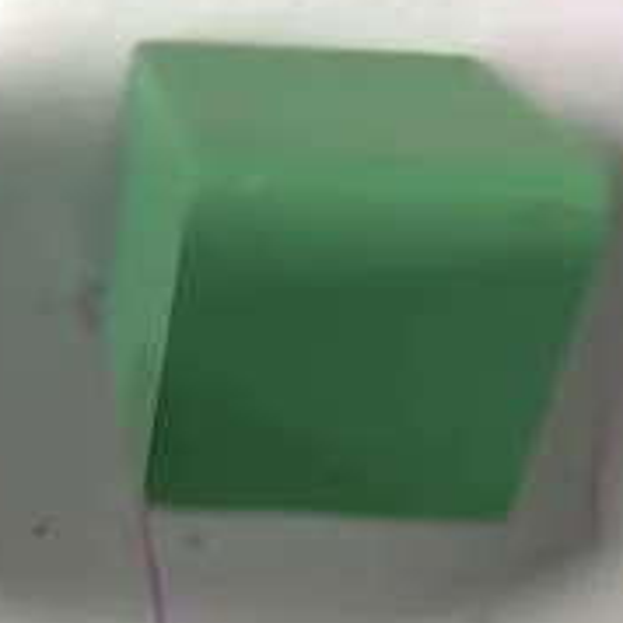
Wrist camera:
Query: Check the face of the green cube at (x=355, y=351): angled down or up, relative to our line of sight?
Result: down
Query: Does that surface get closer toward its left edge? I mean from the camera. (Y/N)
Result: Y
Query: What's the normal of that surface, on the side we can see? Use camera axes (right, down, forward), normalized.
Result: (0.24, 0.45, -0.86)
